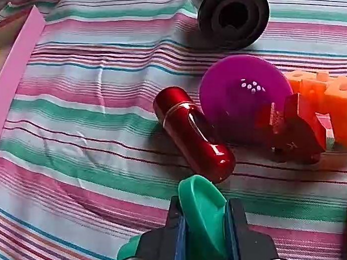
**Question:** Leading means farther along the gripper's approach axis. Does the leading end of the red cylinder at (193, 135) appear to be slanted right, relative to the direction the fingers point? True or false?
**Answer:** False.

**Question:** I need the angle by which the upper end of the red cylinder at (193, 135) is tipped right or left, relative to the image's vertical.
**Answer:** 36° left.

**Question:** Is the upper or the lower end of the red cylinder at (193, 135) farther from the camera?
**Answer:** Upper.

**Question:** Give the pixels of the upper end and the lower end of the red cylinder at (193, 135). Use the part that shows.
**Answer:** (161, 90) and (224, 179)

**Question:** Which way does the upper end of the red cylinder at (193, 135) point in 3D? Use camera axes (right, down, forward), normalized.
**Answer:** [-0.48, -0.70, 0.53]

